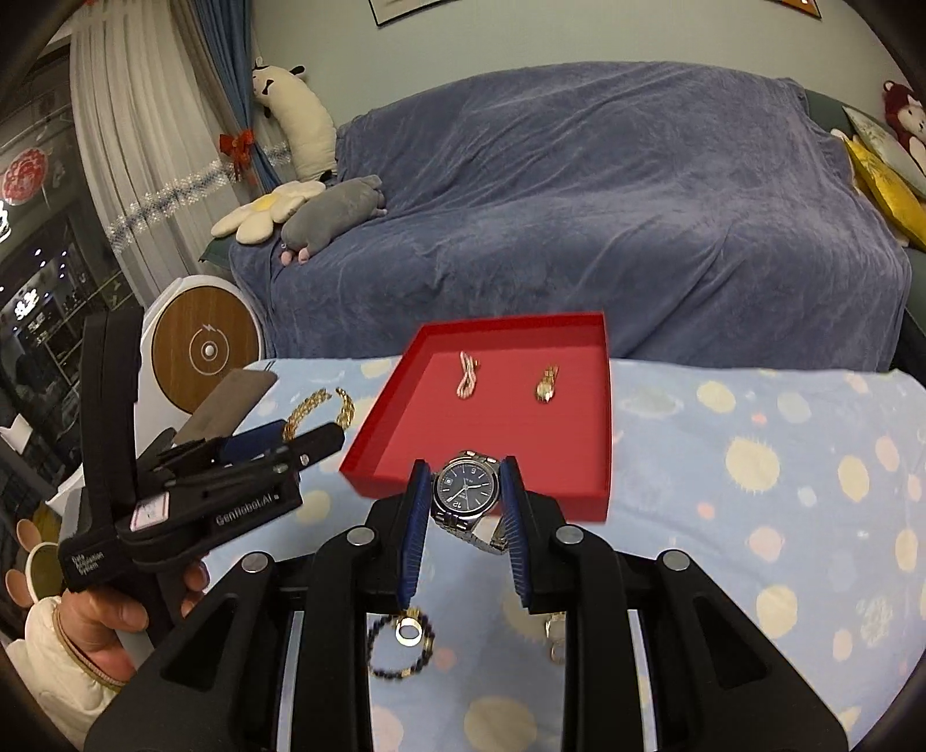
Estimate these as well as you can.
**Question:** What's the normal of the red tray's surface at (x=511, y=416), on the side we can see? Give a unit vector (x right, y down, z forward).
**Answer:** [-0.26, -0.73, -0.63]

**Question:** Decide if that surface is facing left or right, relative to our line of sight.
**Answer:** Left

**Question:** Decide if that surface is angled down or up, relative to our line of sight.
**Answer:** Up

